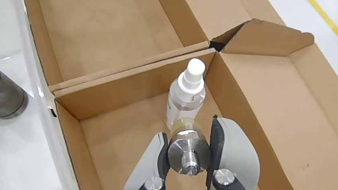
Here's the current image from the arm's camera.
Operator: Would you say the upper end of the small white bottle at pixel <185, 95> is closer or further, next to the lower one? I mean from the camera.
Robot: closer
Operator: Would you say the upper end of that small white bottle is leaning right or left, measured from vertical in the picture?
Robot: right
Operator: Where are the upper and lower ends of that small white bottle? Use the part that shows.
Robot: <202, 60> and <168, 129>
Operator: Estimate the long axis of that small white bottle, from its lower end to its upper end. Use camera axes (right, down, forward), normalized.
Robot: [0.22, -0.58, -0.79]
